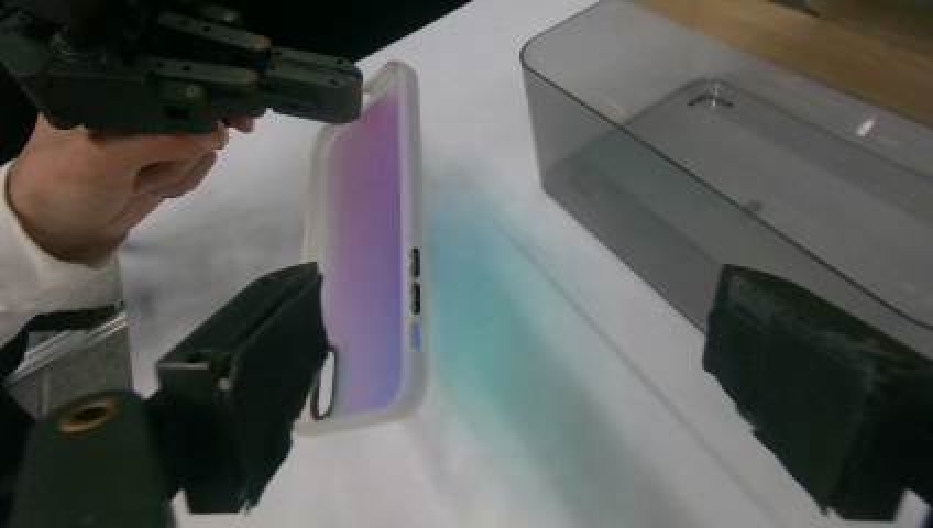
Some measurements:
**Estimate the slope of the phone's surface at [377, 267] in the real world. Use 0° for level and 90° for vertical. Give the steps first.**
Normal (right, down, forward): [-0.76, -0.25, -0.60]
Up: [-0.22, -0.57, -0.79]
Result: 38 degrees

